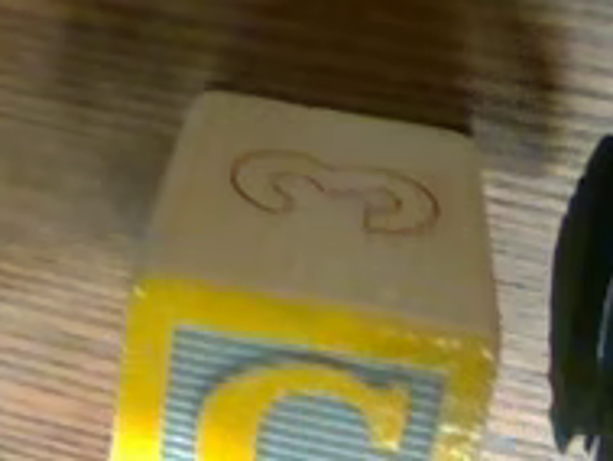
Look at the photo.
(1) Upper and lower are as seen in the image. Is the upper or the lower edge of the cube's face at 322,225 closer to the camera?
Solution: Lower
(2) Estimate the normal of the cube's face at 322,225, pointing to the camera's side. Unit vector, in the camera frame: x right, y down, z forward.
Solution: (0.13, -0.77, -0.63)
